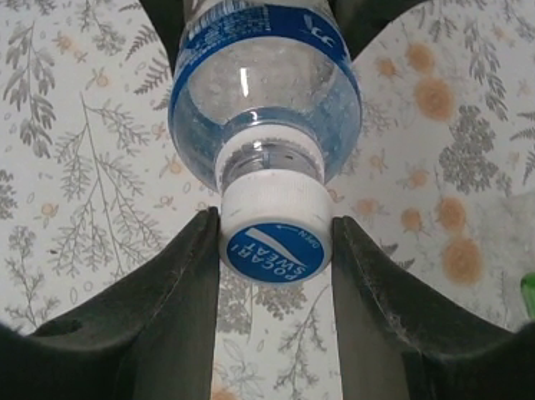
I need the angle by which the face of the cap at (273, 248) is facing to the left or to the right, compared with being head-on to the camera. 0 degrees.
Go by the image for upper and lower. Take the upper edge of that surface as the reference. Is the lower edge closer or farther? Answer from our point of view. Farther.
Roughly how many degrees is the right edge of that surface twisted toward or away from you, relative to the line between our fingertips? 1 degree away.
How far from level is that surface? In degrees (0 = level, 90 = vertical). 52 degrees.
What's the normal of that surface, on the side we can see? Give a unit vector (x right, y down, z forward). [0.00, 0.63, -0.78]
